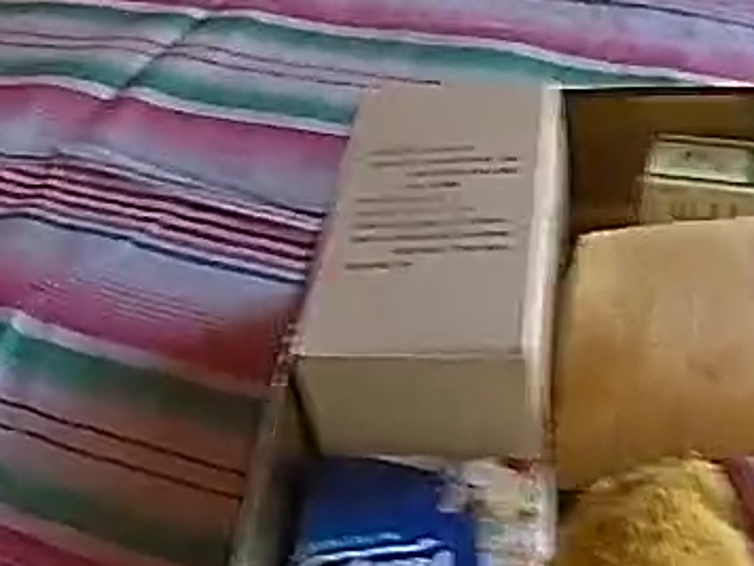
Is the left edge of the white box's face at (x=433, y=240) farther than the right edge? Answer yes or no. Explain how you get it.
Normal (right, down, forward): [-0.18, -0.73, -0.66]
Result: Yes.
